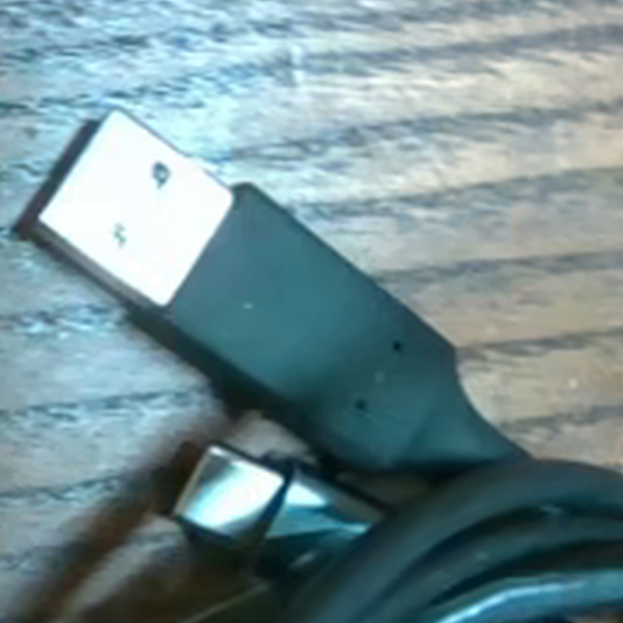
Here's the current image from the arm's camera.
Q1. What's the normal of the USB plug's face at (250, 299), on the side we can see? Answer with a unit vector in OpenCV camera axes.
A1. x=0.35, y=-0.07, z=-0.94

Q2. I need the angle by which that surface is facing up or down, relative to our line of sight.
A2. 5° up

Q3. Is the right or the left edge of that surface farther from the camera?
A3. the right edge

